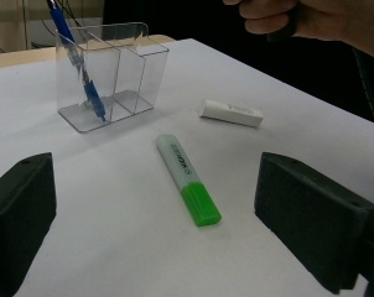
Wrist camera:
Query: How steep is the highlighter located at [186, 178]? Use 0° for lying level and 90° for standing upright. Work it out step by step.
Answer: Ends: lower [212, 225]; upper [160, 135]
Axis, upper to lower (right, down, forward): (0.42, 0.65, -0.63)
Up: (0.28, -0.75, -0.60)
Result: 0°.
